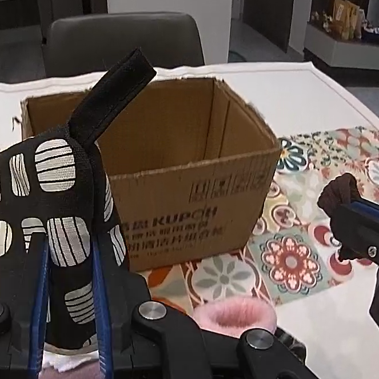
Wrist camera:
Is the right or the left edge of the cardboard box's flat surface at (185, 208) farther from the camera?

The right edge

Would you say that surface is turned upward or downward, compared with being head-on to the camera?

Downward

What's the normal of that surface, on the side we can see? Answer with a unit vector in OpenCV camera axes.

[0.34, 0.69, -0.63]

